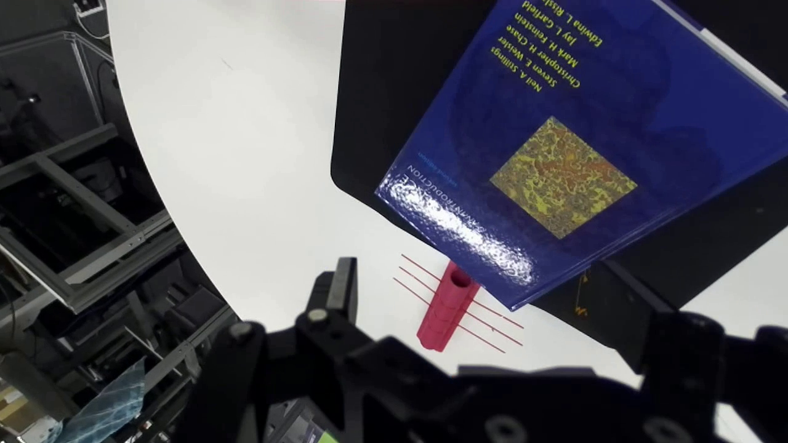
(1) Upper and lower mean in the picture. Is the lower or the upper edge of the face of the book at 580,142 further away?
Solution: The lower edge.
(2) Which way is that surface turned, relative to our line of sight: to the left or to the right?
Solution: To the left.
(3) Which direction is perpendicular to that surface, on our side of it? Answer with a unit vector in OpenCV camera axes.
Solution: x=-0.51, y=0.54, z=-0.67
